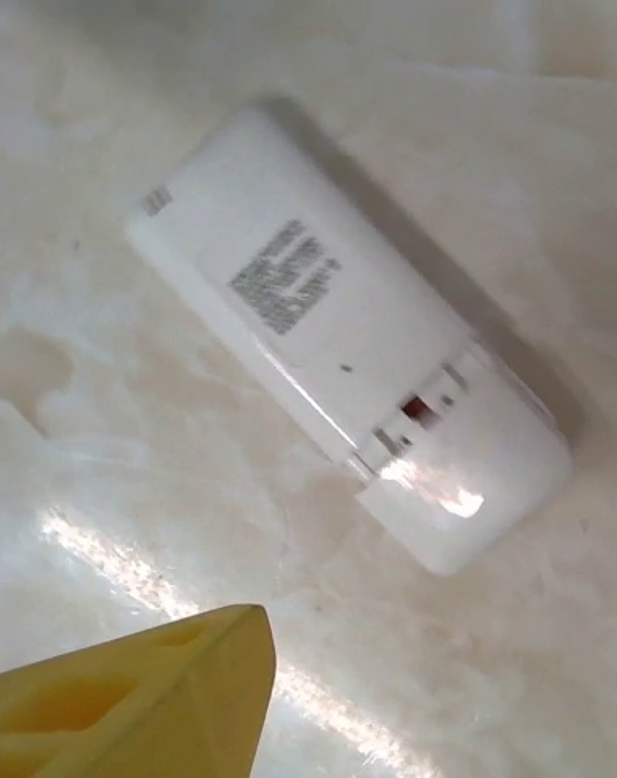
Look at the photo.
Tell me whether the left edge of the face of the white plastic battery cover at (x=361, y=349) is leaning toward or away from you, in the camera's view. away from me
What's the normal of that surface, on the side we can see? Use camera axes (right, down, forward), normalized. (-0.32, -0.02, -0.95)
